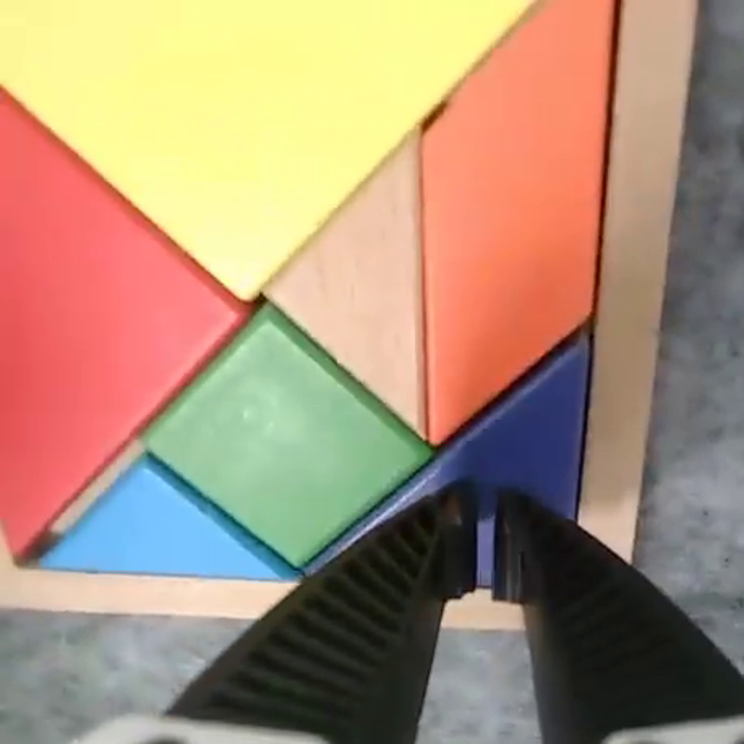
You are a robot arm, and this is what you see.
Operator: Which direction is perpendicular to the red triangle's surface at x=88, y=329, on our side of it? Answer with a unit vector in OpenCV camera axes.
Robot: (-0.28, 0.38, -0.88)
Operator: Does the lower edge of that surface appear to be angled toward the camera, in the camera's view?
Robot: No
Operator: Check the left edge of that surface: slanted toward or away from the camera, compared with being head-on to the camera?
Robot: Away
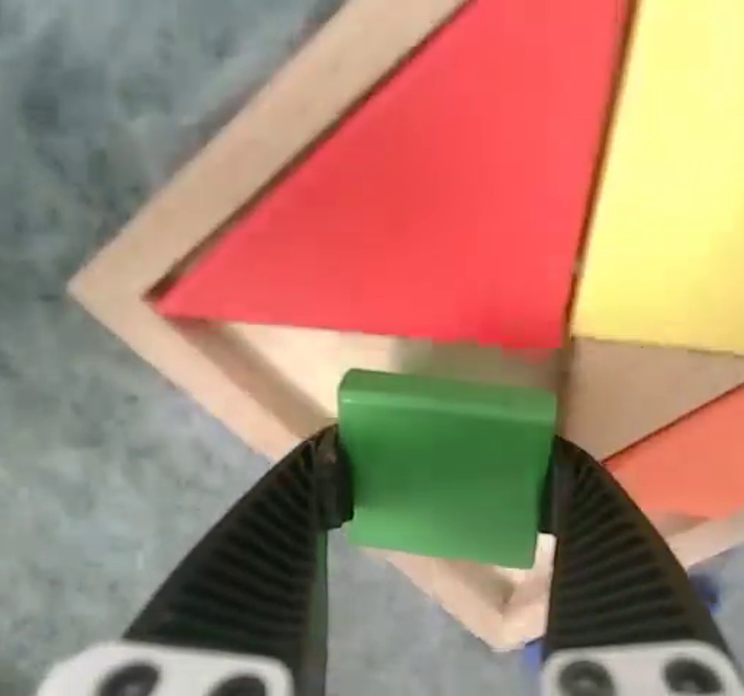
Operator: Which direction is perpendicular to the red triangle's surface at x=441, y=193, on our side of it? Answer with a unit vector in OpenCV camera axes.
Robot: (-0.18, 0.49, -0.85)
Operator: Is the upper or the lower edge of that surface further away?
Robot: Lower
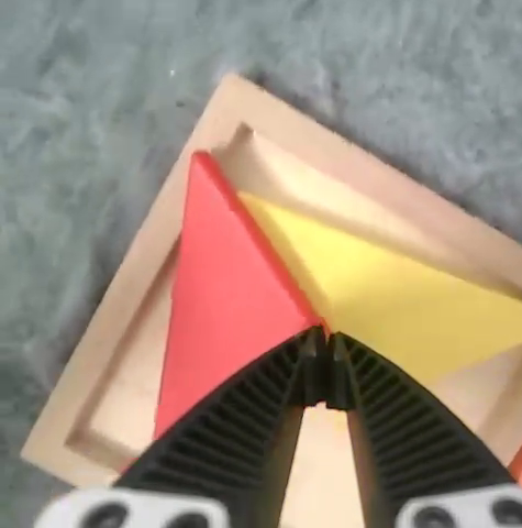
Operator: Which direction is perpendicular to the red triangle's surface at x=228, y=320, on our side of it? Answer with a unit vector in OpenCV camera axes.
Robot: (-0.42, 0.01, -0.91)
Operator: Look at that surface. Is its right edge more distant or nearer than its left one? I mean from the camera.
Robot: Nearer
